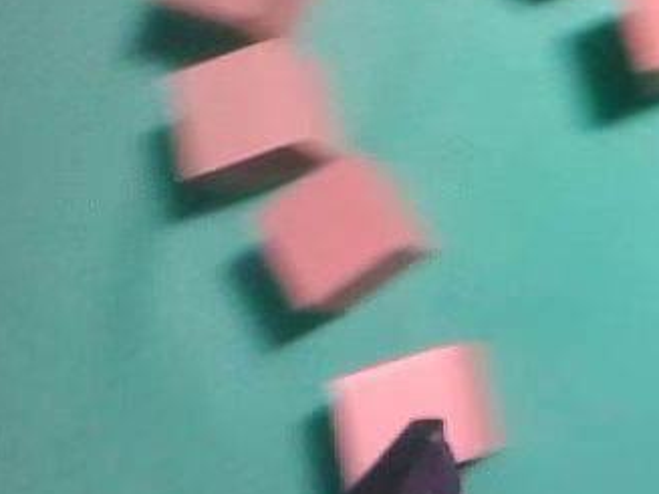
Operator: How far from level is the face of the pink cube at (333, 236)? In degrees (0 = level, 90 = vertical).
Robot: 1 deg
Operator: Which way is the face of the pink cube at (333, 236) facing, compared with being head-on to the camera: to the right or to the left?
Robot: Left
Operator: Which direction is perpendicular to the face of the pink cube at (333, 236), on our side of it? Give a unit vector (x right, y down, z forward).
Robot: x=-0.37, y=-0.09, z=-0.93
